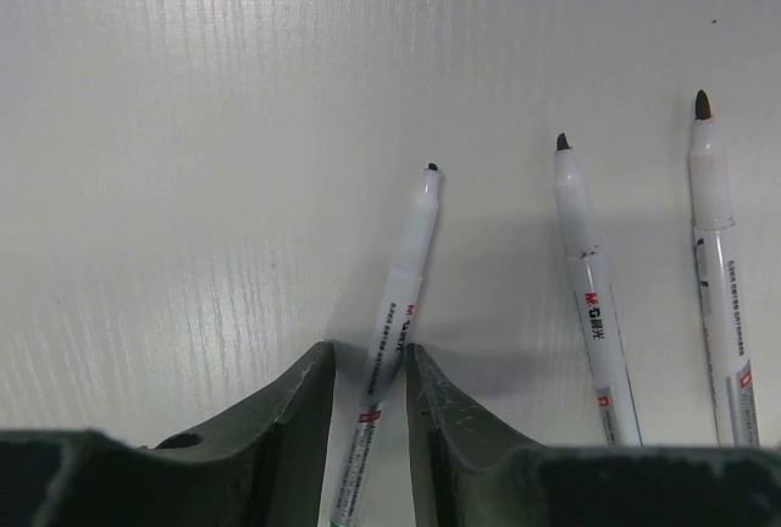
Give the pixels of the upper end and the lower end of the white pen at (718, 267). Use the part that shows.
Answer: (699, 91) and (736, 445)
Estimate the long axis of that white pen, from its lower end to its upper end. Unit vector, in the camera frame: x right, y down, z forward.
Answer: (-0.28, -0.94, -0.21)
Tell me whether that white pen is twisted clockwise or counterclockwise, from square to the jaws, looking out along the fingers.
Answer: Counterclockwise.
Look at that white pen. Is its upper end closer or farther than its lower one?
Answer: Closer.
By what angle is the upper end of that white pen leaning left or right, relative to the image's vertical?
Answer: Left by 6 deg.
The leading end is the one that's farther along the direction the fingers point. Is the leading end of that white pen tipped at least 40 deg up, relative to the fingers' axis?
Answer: Yes.
